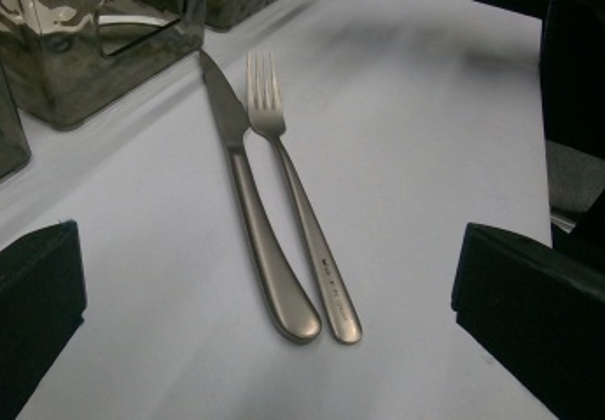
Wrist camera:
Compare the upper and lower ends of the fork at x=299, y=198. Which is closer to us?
The lower end
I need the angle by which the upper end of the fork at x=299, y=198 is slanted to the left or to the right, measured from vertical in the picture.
20 degrees to the left
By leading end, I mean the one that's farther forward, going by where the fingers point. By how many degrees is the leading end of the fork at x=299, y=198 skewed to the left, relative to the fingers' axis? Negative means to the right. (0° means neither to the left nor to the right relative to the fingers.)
11
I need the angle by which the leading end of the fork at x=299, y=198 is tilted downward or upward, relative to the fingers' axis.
33 degrees upward
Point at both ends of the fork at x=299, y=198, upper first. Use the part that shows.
x=246, y=56 and x=352, y=342
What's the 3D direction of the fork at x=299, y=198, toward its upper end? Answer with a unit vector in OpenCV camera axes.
[-0.28, -0.76, 0.59]
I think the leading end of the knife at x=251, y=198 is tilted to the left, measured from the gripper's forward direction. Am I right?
Yes
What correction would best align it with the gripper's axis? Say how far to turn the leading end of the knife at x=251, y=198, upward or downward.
Turn it 32 degrees downward
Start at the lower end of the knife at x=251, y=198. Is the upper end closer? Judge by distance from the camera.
No
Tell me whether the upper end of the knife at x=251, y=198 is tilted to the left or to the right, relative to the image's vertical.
To the left
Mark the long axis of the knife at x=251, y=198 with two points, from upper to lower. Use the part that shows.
x=206, y=49 and x=296, y=345
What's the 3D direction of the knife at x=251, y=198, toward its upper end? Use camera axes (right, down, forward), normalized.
[-0.30, -0.74, 0.60]
